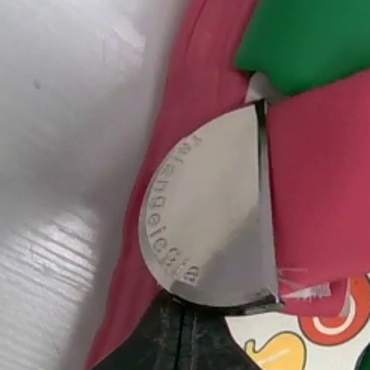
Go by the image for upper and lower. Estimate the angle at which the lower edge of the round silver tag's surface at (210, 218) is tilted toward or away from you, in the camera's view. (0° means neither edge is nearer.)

Toward by 20 deg

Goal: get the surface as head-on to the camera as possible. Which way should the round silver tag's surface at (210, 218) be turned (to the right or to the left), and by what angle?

Turn it right by 12 deg

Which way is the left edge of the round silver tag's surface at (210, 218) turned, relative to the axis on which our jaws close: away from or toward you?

Away

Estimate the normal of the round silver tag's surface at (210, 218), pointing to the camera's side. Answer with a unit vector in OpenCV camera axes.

x=-0.23, y=-0.38, z=-0.90

